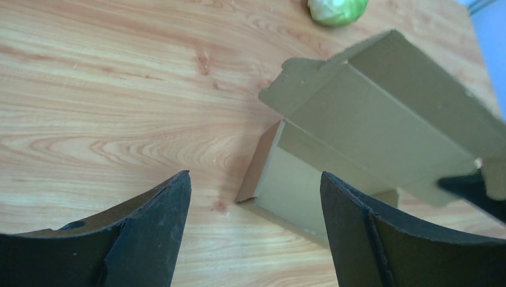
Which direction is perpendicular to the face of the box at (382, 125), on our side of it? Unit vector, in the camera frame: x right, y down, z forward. [-0.27, 0.79, -0.55]
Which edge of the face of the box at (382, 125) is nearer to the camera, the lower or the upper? upper
